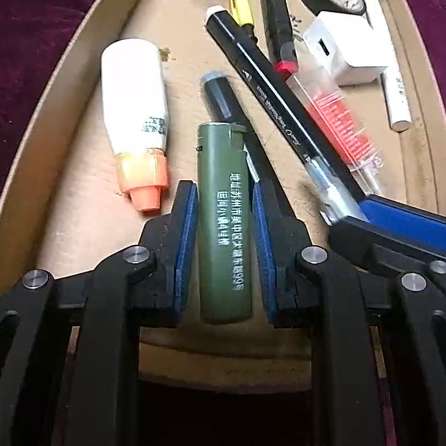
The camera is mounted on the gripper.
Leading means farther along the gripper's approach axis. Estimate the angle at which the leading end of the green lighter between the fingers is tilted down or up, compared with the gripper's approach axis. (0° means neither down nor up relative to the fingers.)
Up by 54°

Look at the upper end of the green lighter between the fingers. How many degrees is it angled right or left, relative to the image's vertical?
Left by 3°

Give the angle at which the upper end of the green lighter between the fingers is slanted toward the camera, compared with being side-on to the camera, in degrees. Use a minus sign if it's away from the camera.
-1

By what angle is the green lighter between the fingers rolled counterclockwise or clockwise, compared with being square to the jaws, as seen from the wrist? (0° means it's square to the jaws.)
Counterclockwise by 3°

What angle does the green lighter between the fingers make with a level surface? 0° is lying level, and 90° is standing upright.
10°

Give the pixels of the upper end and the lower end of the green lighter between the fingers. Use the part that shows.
(x=220, y=121) and (x=229, y=323)

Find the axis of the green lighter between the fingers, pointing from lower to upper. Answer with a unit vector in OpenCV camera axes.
(-0.05, -1.00, 0.01)

